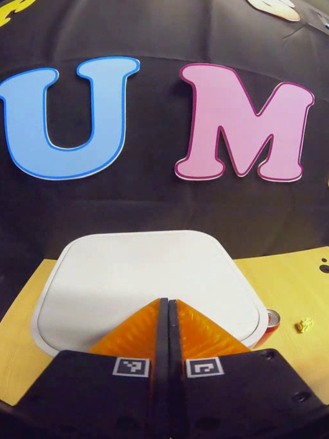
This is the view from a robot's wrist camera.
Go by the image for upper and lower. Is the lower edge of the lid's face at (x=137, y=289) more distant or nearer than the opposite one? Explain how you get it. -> Normal (right, down, forward): [0.00, -0.91, -0.42]
Result: nearer
